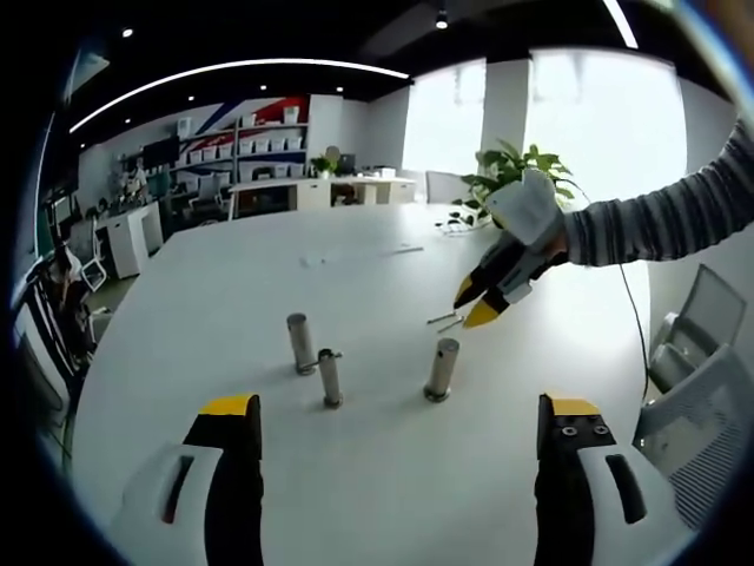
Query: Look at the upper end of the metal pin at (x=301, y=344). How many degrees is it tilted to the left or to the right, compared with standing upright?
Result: 0 deg
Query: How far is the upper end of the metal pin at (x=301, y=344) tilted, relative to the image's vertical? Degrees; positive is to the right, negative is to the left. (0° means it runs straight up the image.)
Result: -11
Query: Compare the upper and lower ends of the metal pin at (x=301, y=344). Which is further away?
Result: lower
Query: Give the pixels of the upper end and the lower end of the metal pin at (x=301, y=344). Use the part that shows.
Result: (x=295, y=313) and (x=307, y=374)
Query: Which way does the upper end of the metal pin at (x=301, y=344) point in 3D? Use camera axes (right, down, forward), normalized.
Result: (0.02, -0.91, -0.41)
